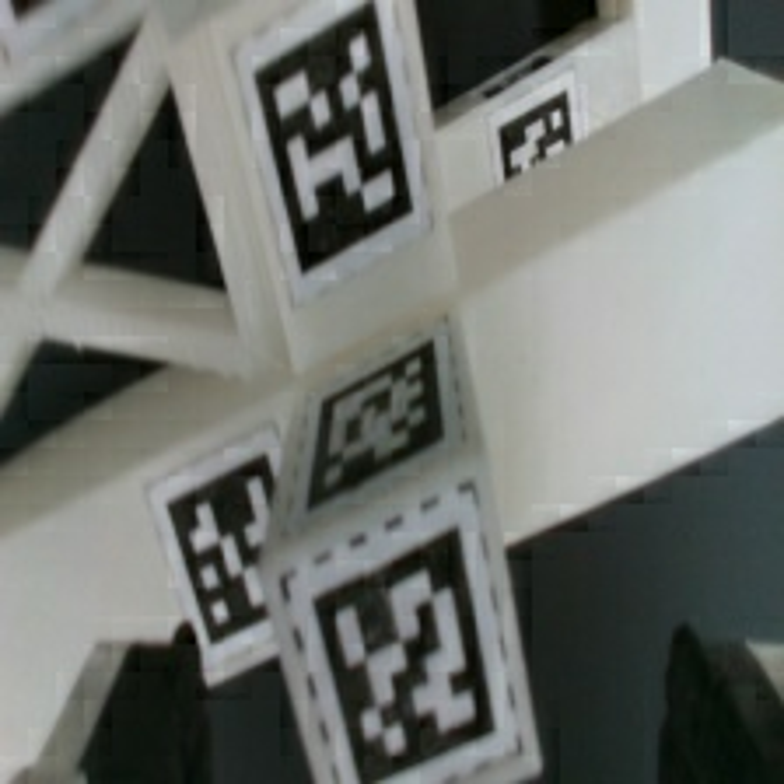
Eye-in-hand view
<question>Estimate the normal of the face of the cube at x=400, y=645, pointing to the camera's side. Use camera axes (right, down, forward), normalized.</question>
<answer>x=0.02, y=0.41, z=-0.91</answer>
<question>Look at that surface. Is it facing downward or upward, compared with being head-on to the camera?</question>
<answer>Down.</answer>
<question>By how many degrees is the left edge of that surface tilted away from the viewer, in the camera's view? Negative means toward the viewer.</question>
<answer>-2</answer>
